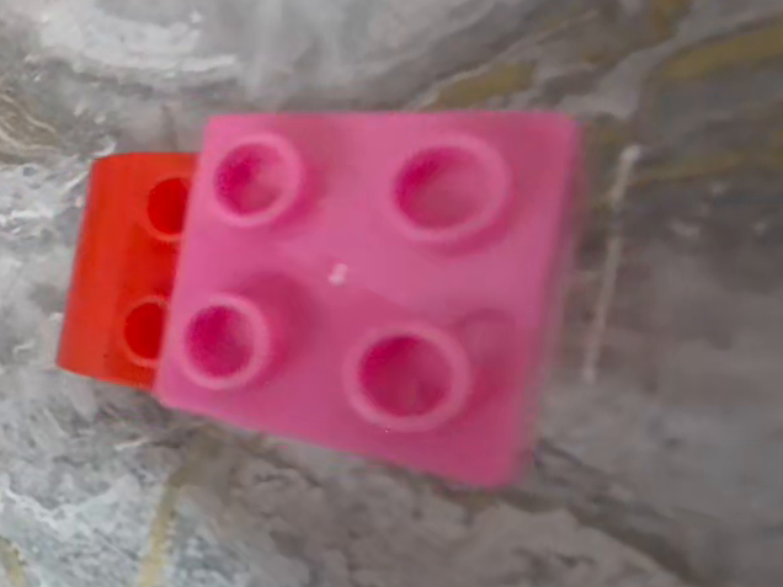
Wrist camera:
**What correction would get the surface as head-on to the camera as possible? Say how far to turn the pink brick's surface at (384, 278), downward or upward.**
turn it 7° down

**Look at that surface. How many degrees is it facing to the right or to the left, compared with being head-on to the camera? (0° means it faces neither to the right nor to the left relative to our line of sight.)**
6° left

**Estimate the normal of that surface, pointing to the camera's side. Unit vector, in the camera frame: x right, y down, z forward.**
(-0.11, -0.12, -0.99)

